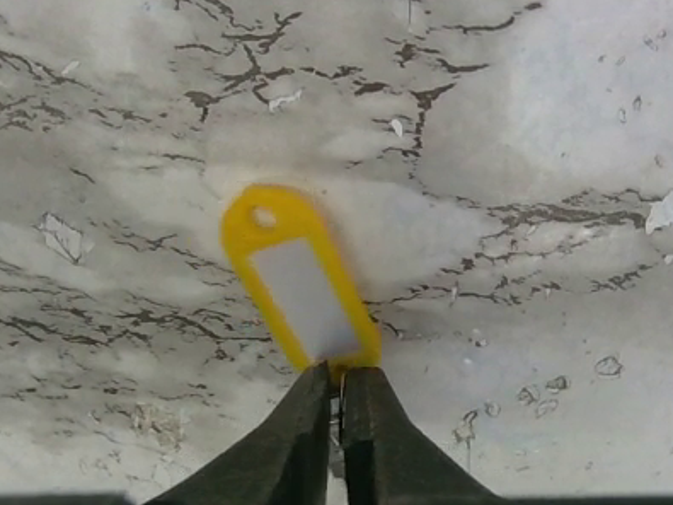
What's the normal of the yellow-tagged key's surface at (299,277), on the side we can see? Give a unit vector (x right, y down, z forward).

x=-0.13, y=0.43, z=-0.90

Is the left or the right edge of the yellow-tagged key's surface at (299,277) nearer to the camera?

The right edge

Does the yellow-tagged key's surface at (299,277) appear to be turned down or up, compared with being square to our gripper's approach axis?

Up

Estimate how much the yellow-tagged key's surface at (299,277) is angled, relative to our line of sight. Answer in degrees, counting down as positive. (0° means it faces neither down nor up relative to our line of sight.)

28

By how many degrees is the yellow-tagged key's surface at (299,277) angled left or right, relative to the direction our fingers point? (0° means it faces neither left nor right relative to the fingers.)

6 degrees left

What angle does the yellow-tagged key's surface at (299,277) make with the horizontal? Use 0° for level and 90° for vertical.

3 degrees

